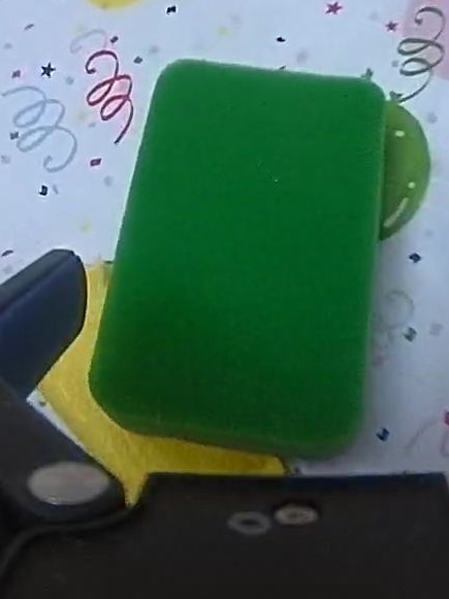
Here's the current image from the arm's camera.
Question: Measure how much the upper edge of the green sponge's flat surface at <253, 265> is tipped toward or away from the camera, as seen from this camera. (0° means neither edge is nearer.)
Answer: away by 21 degrees

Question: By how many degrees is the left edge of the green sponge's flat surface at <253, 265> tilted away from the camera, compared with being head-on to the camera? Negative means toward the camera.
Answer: 6

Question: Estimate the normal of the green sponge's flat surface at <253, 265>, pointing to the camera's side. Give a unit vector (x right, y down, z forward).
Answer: x=-0.12, y=-0.31, z=-0.94

